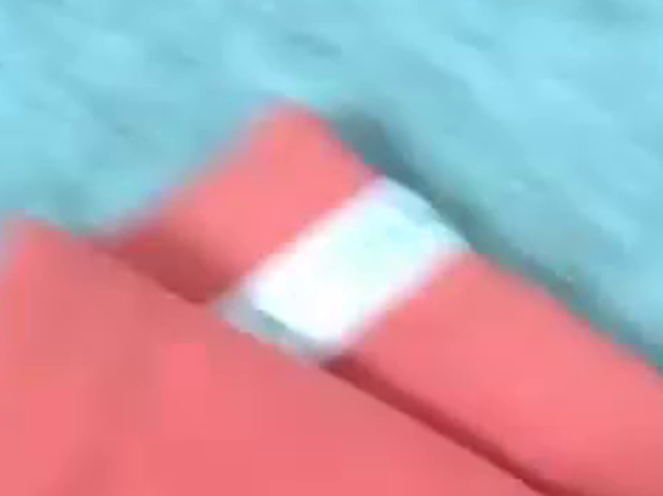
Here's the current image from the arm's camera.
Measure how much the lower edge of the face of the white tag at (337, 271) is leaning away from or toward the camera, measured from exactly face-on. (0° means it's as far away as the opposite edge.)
5 degrees toward
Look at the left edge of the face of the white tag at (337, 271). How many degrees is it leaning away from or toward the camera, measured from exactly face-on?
1 degree toward
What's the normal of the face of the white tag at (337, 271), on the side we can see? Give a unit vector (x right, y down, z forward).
[0.00, -0.11, -0.99]
